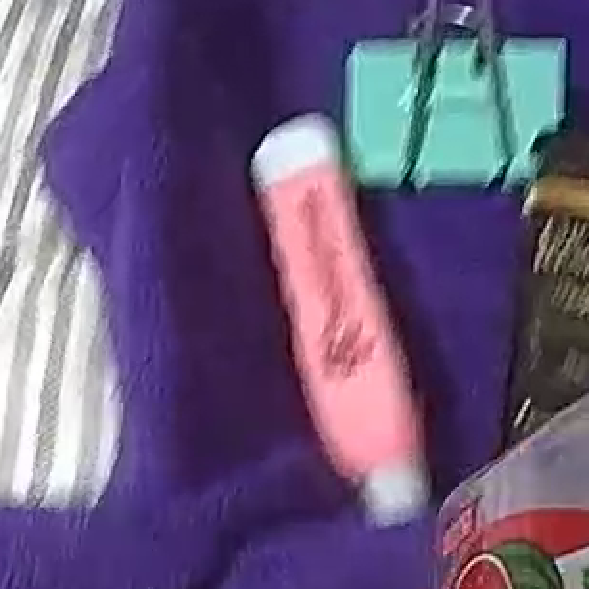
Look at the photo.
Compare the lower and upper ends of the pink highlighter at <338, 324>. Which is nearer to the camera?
the lower end

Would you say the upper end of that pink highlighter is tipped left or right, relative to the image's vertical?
left

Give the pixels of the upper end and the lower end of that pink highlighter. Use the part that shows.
<282, 121> and <400, 526>

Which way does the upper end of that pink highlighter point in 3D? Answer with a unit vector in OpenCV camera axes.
x=-0.21, y=-0.77, z=0.60

